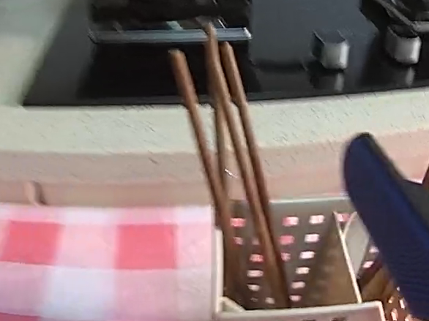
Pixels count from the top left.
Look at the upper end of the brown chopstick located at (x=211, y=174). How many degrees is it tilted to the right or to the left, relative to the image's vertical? 16° to the left
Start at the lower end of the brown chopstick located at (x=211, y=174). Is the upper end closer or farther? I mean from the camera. closer
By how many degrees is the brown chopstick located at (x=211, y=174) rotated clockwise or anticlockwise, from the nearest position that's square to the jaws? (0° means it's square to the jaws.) 16° anticlockwise
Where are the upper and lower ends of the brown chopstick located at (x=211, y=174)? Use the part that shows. (x=175, y=49) and (x=246, y=298)
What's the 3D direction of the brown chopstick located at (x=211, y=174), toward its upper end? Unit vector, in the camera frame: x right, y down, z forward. (-0.22, -0.79, -0.57)
